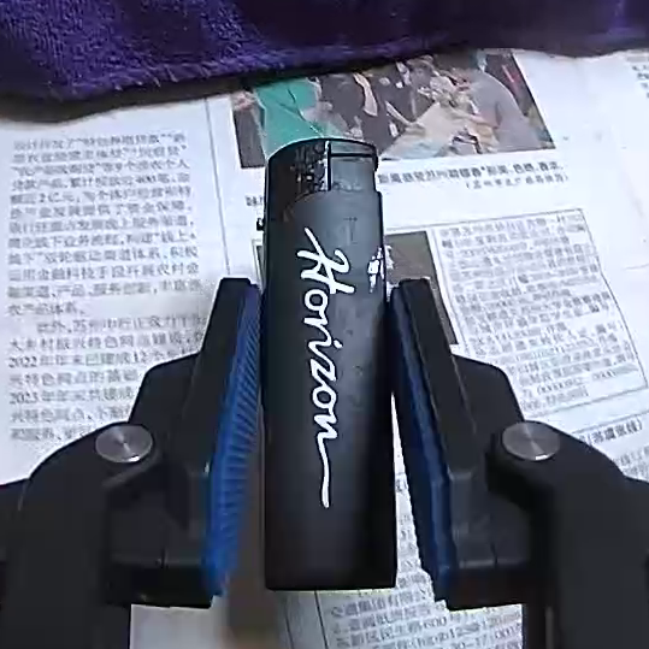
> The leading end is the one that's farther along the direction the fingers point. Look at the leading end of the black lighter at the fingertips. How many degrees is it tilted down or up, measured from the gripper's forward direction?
Up by 44 degrees.
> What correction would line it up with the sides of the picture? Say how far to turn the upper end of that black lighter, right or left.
Turn it right by 1 degree.
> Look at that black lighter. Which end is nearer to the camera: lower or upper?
The lower end.
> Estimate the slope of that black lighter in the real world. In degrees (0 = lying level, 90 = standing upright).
7 degrees.
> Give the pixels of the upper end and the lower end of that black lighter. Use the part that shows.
x=323, y=139 and x=331, y=589
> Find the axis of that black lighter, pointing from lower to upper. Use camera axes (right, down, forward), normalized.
[-0.02, -0.97, 0.25]
